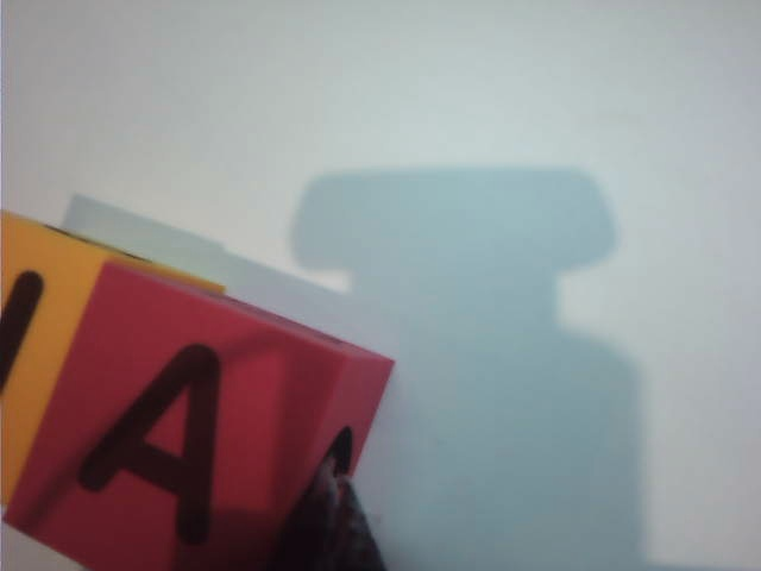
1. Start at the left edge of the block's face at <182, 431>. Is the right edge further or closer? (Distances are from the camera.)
closer
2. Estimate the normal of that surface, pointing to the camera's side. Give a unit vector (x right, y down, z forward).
[-0.18, -0.16, -0.97]
